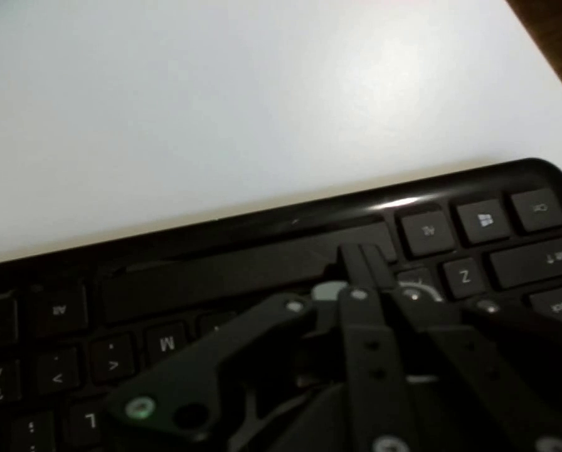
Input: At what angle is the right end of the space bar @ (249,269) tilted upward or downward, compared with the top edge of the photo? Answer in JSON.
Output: {"direction": "up", "degrees": 15}
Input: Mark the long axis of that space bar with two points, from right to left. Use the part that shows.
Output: (389,230) and (103,309)
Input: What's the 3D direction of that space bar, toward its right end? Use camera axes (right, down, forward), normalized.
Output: [0.96, -0.25, 0.15]
